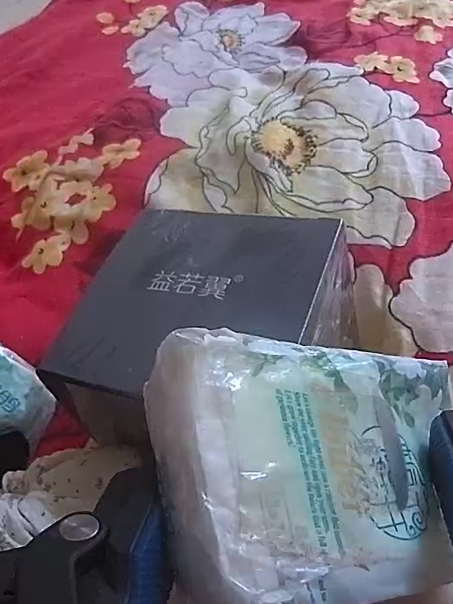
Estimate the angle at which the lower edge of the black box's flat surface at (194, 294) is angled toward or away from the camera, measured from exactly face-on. Toward the camera by 44°
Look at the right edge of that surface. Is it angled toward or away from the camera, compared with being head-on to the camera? Toward the camera
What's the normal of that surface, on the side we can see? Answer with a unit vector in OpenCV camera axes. [-0.26, -0.65, -0.71]
